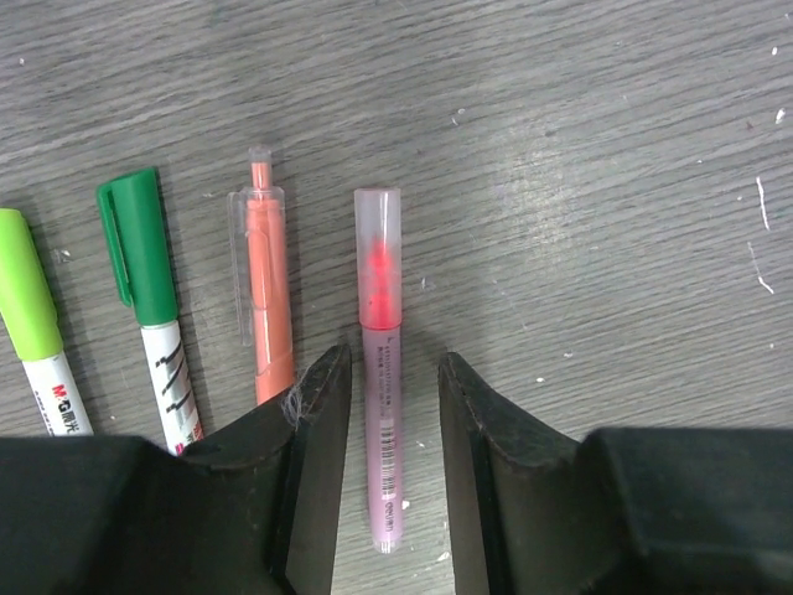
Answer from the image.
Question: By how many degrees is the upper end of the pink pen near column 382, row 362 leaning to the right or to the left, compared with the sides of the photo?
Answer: Left by 1 deg

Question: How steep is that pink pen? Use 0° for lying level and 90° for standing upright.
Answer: 1 deg

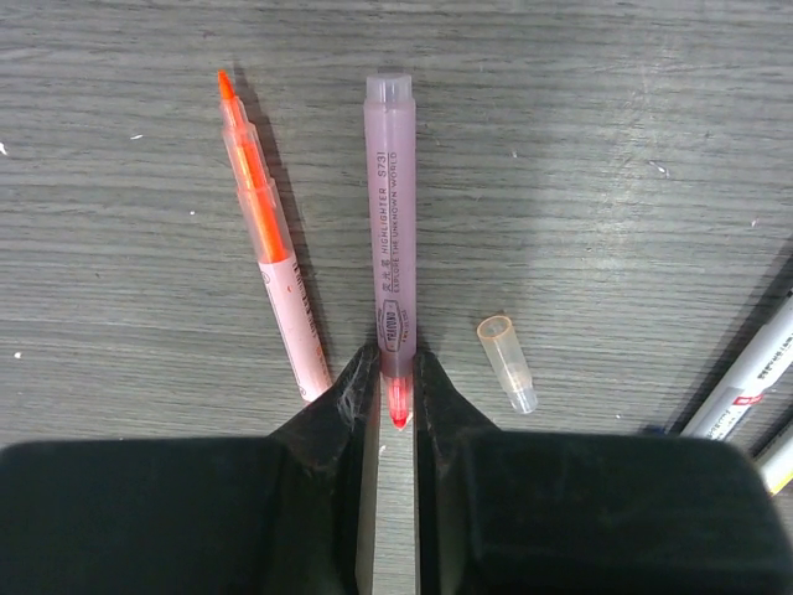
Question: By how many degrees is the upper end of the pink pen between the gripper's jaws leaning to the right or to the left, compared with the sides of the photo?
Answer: Left by 1 deg

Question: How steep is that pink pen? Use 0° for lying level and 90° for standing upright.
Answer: 0 deg

